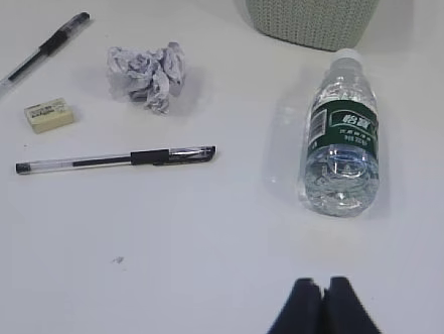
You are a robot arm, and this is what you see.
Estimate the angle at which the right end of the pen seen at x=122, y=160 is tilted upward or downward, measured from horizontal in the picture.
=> 4 degrees up.
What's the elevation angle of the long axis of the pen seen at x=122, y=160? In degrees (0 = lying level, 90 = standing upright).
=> 3 degrees.
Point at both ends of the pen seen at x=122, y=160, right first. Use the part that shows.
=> x=215, y=153 and x=16, y=167
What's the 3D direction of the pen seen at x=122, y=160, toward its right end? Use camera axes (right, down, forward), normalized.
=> [1.00, -0.09, 0.01]
